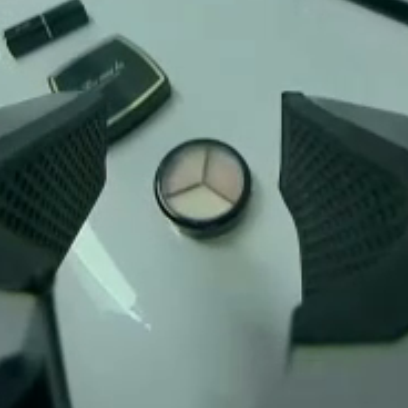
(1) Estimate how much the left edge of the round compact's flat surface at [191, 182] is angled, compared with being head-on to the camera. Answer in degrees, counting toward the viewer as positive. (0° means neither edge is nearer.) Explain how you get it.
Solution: Normal (right, down, forward): [-0.09, -0.27, -0.96]
Result: -7
